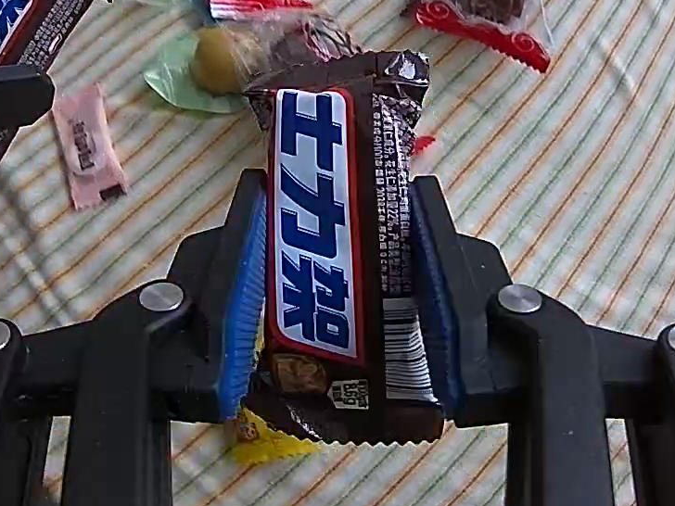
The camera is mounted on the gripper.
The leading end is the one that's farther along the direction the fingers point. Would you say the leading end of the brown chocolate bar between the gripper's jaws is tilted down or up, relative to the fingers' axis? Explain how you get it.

Ends: upper (330, 51); lower (339, 443)
Axis, lower to upper (right, down, forward): [-0.02, -1.00, 0.02]
Fingers: [-0.01, -0.58, 0.81]
Result: up

